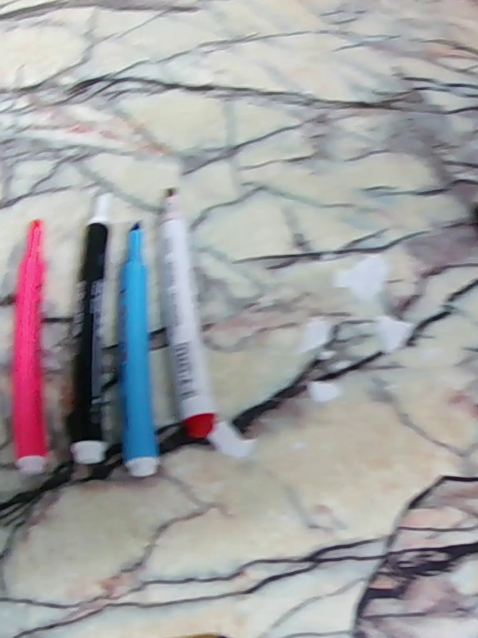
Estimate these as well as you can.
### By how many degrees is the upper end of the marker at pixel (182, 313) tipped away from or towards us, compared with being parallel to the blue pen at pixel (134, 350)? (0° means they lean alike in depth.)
away from us by 1°

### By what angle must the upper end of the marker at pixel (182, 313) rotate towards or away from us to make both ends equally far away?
turn it towards us by 27°

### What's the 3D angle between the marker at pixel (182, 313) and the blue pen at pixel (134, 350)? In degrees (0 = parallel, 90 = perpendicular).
5°

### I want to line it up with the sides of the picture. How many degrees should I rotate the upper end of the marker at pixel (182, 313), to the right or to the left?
turn it to the right by 7°

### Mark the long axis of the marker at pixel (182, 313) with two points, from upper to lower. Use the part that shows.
(172, 189) and (203, 438)

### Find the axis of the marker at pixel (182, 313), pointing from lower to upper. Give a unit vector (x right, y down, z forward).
(-0.18, -0.90, 0.40)

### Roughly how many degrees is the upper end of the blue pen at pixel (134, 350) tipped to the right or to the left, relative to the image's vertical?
to the left by 2°

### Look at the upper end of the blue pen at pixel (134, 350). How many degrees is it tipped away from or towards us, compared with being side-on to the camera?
away from us by 23°

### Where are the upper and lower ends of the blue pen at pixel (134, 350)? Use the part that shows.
(137, 224) and (145, 476)

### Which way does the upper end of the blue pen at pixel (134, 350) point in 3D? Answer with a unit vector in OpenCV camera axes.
(-0.10, -0.91, 0.40)

